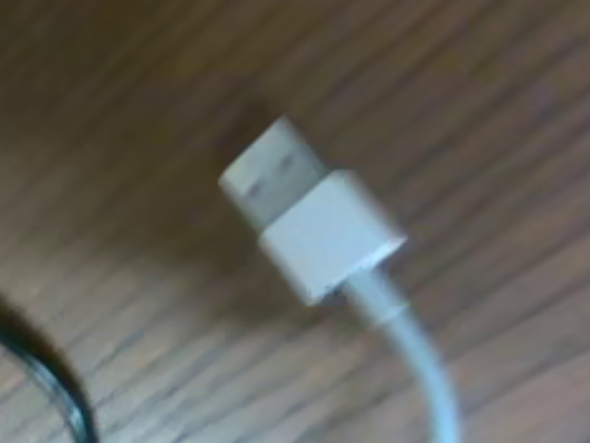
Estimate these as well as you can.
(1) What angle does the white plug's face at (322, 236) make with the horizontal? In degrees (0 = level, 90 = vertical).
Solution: 30 degrees.
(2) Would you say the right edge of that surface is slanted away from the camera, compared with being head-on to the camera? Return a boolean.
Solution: False
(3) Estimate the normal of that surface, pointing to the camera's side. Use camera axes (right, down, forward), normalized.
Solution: (-0.38, 0.07, -0.92)
